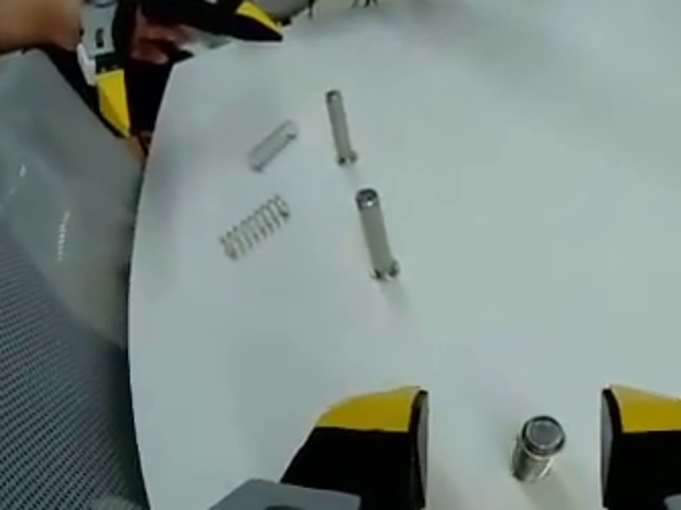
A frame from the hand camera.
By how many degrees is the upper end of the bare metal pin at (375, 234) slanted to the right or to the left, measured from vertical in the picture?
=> To the left by 14°.
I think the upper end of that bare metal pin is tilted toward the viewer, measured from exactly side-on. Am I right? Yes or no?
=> Yes.
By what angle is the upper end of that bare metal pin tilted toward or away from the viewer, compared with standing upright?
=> Away from the viewer by 1°.
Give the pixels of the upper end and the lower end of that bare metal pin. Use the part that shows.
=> (364, 188) and (387, 279)
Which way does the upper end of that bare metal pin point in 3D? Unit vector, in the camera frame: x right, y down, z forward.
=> [-0.23, -0.66, -0.71]
